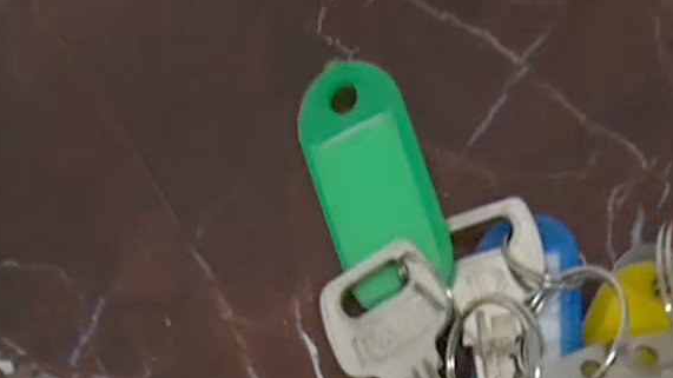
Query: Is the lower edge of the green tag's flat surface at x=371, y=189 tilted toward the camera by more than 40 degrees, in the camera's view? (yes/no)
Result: no
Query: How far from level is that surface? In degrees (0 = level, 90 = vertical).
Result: 8 degrees
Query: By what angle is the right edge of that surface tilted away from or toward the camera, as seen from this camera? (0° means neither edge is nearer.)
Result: toward the camera by 17 degrees
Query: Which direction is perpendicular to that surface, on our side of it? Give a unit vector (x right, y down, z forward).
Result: x=-0.30, y=-0.45, z=-0.84
